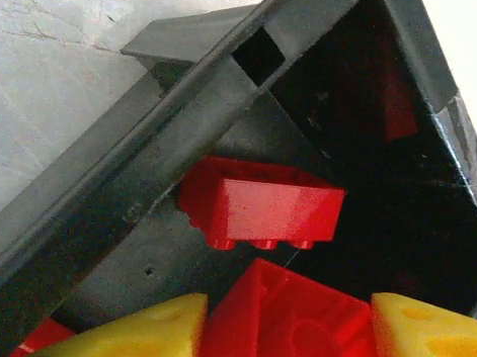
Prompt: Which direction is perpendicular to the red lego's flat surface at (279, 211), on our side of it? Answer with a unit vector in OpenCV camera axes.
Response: [0.45, 0.20, -0.87]

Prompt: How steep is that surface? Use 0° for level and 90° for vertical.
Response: 6°.

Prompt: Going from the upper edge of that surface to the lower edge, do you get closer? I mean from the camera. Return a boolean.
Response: False

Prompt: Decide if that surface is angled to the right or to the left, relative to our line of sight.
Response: Right.

